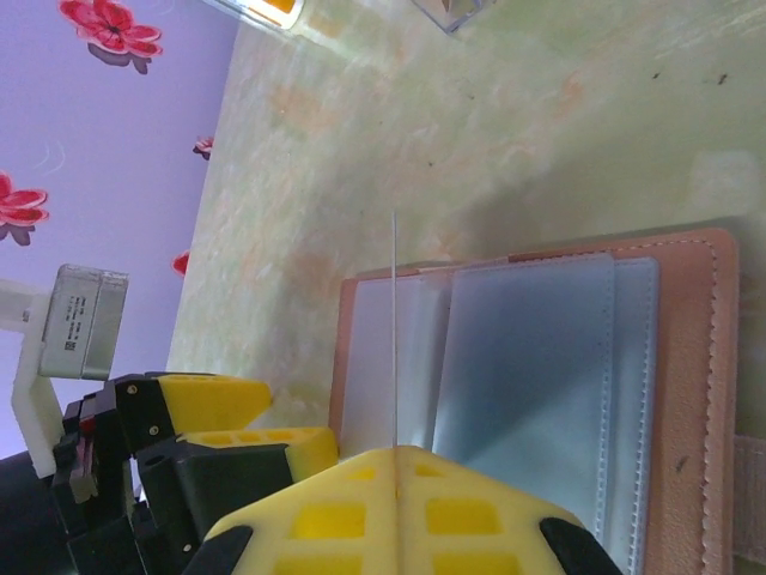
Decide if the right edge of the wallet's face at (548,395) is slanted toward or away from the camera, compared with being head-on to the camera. Toward the camera.
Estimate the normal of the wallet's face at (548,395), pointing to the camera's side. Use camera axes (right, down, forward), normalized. (-0.79, -0.21, -0.57)
